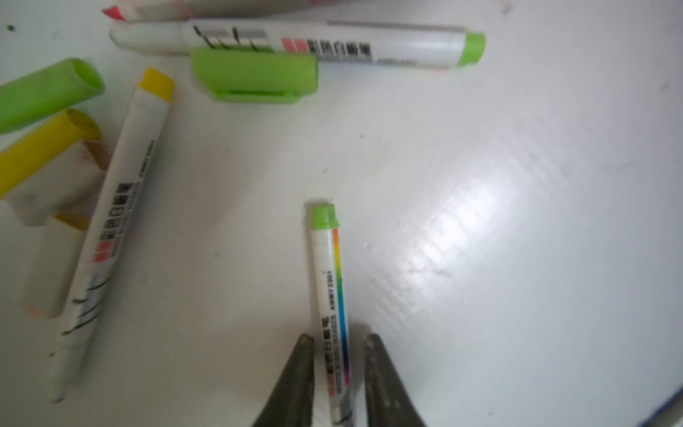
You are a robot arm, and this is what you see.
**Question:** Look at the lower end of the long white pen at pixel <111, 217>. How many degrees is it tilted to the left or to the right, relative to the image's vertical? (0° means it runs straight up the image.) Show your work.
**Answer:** Ends: lower <51, 403>; upper <158, 71>
Result: Left by 18 deg

